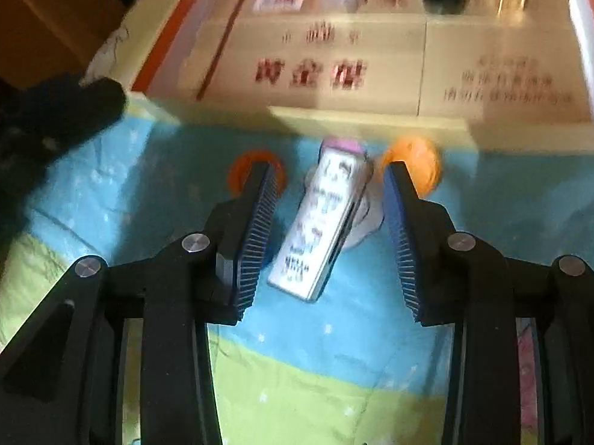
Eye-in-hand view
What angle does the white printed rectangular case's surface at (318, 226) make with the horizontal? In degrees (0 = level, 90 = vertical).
2 deg.

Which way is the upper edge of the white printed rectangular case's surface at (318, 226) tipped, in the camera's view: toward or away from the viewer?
Away.

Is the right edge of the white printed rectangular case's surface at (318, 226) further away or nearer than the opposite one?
Nearer.

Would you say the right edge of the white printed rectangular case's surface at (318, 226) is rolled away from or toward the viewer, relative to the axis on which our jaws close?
Toward.

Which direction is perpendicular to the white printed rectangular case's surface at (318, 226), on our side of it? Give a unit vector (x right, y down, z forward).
(-0.35, -0.24, -0.91)

